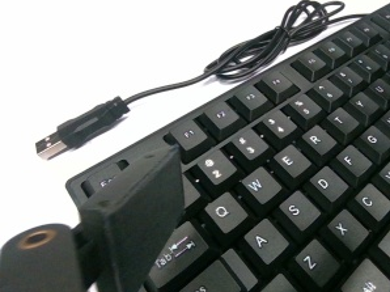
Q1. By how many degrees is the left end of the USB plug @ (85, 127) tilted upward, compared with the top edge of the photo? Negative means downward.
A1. -30

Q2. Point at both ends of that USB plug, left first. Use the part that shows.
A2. (38, 154) and (125, 103)

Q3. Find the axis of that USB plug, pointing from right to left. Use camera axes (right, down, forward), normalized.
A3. [-0.79, 0.59, -0.15]

